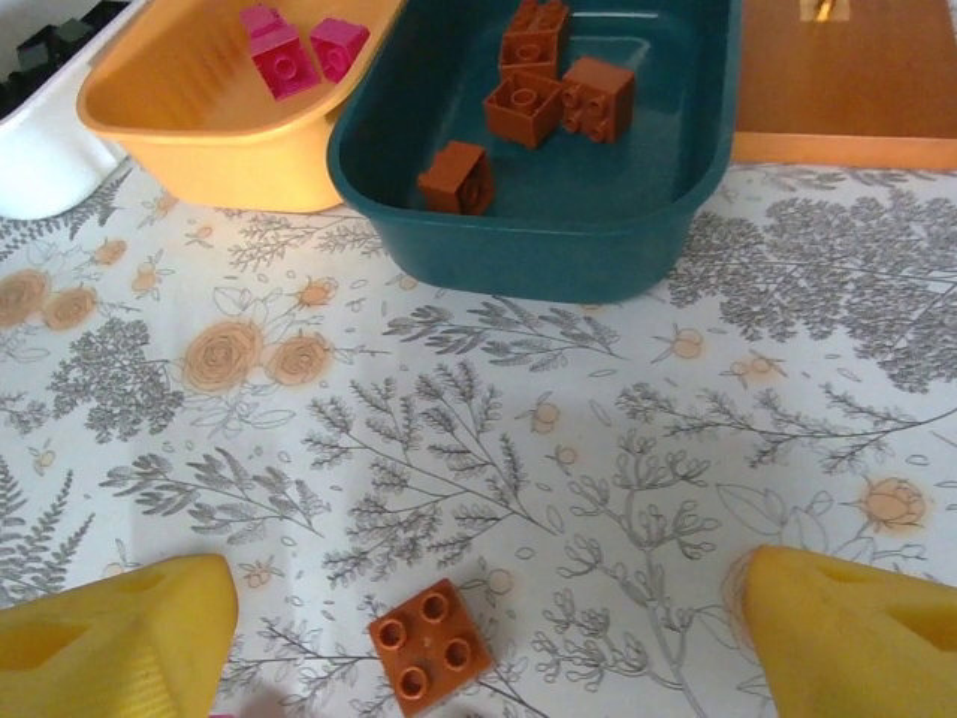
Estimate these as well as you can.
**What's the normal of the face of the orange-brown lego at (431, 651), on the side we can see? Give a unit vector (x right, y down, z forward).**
[-0.17, -0.48, -0.86]

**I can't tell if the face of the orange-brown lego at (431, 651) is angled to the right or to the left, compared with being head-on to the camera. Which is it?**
to the left

